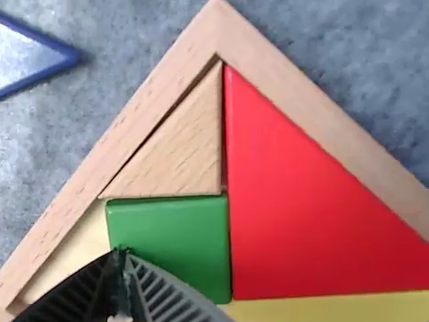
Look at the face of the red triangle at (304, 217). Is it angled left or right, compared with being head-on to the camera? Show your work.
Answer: Normal (right, down, forward): (0.10, 0.26, -0.96)
Result: right
